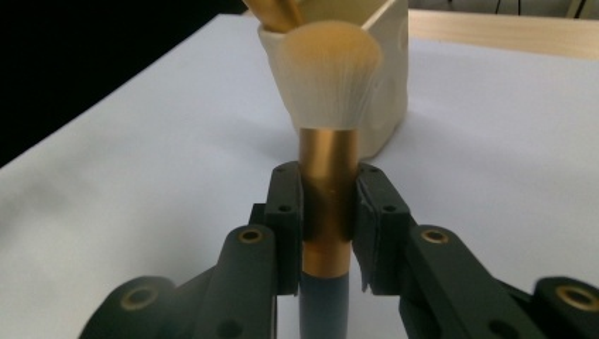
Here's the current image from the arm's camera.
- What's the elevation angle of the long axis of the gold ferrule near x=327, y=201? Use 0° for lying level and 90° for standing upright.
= 52°
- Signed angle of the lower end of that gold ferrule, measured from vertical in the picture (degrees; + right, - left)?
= 0
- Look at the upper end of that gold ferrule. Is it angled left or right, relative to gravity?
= right
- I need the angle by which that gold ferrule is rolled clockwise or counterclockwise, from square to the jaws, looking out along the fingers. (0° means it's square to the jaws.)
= 2° counterclockwise
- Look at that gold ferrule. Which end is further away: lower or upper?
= the lower end
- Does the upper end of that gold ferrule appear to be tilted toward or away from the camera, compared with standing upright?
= away from the camera
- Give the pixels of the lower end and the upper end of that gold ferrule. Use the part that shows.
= x=327, y=277 and x=327, y=129
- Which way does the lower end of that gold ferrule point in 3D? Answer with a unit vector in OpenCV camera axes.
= (0.02, 0.97, 0.24)
